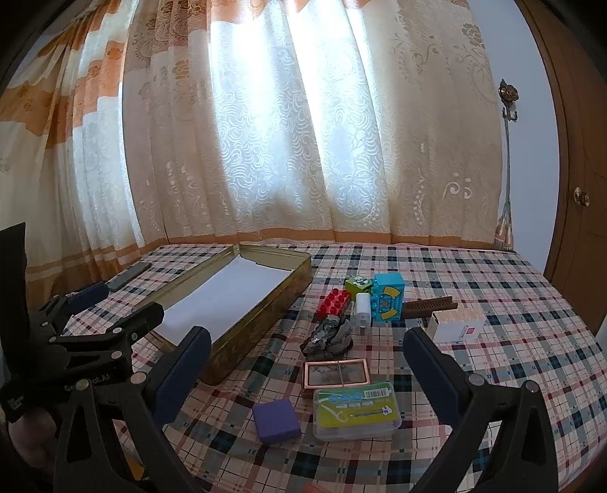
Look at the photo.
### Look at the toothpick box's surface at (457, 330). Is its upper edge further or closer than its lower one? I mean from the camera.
closer

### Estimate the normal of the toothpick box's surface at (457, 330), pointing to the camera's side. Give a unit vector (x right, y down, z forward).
x=-0.15, y=0.41, z=-0.90

